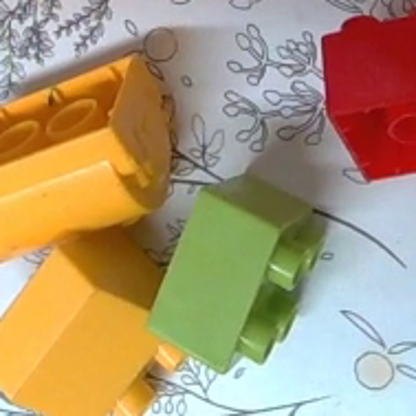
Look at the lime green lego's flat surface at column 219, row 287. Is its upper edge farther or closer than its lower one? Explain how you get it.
Normal (right, down, forward): x=-0.32, y=0.12, z=-0.94
Result: Closer
